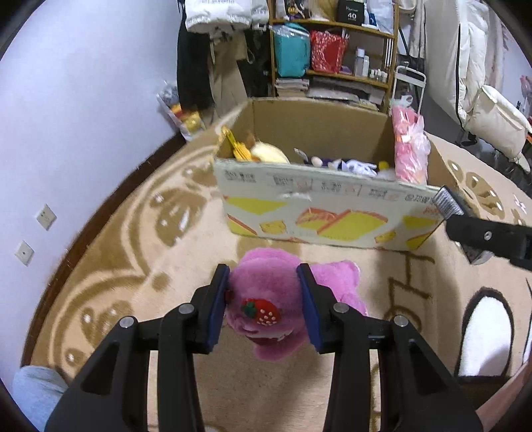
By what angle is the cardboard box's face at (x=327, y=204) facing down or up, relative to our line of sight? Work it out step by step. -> Normal (right, down, forward): (-0.15, 0.80, -0.58)
Result: 50 degrees down
